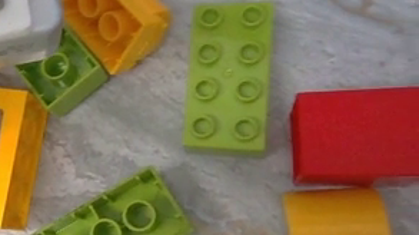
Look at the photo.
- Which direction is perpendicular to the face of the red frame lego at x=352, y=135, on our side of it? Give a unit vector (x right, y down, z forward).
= x=-0.05, y=-0.22, z=-0.98
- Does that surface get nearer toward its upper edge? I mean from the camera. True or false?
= false
